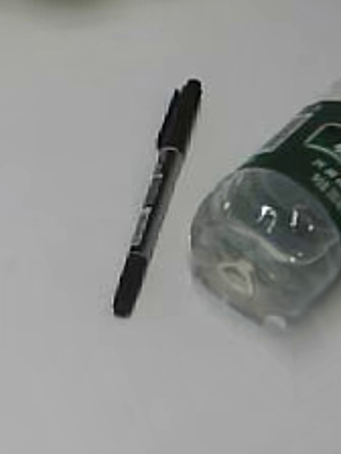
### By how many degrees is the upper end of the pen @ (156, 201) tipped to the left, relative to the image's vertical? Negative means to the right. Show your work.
Ends: upper (192, 80); lower (121, 318)
Result: -17

